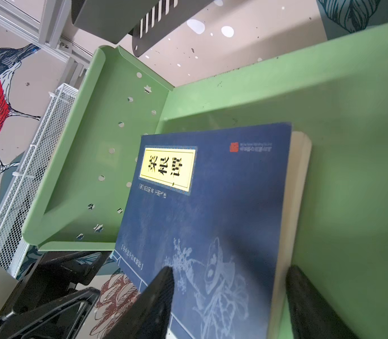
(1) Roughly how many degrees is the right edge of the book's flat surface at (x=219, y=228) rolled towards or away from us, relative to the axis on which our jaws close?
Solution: towards by 40°
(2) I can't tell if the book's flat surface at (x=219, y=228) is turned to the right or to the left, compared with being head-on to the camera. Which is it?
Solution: left
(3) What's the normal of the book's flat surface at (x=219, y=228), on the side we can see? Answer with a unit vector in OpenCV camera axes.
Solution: [-0.77, -0.17, -0.61]
